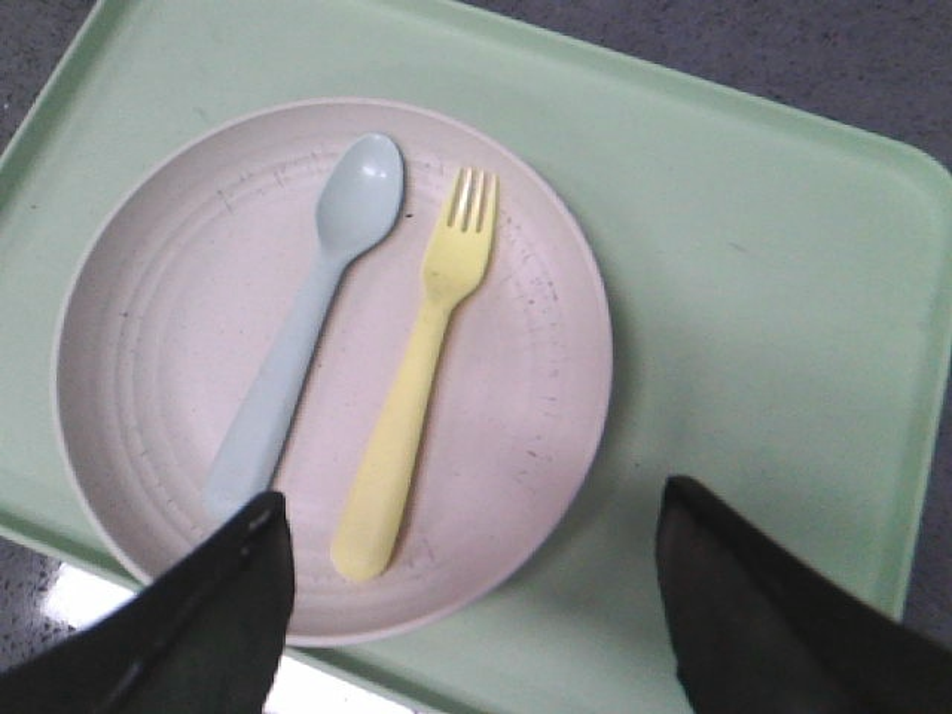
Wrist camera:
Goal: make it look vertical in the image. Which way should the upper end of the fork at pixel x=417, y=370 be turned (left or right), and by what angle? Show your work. Ends: upper x=481, y=171; lower x=350, y=579
Result: Turn it 18° left.
